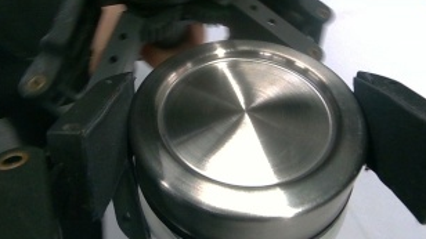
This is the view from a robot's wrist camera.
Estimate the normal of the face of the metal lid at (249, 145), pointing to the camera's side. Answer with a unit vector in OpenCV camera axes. [0.00, -0.54, -0.84]
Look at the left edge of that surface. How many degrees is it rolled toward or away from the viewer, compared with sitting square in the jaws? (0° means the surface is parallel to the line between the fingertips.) 0 degrees
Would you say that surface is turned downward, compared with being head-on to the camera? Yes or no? No
